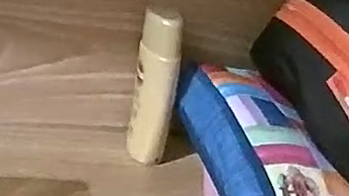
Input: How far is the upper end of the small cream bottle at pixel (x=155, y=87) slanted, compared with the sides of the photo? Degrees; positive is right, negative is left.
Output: 7
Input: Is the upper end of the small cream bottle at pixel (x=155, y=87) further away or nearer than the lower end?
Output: nearer
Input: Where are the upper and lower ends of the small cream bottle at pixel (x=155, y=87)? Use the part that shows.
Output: (x=163, y=9) and (x=143, y=163)
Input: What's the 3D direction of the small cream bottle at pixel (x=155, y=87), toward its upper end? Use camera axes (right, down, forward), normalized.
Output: [0.15, -0.91, -0.38]
